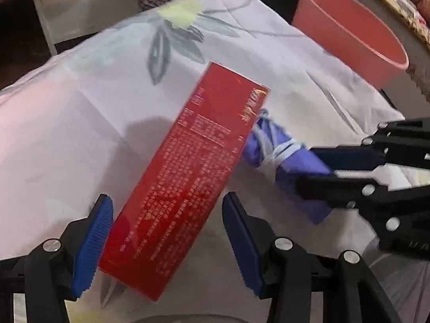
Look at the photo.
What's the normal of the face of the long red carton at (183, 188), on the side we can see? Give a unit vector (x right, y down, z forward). [0.15, -0.19, -0.97]
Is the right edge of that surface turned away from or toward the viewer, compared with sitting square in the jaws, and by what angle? 3 degrees toward the viewer.
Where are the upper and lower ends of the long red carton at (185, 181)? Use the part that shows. (238, 73) and (126, 285)
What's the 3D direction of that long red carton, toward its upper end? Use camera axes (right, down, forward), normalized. [0.43, -0.87, 0.23]
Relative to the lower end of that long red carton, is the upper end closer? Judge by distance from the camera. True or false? False.
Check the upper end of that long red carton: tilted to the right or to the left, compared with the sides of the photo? To the right.
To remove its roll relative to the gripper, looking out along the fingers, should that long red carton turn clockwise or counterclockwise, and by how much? Turn it 32 degrees counterclockwise.
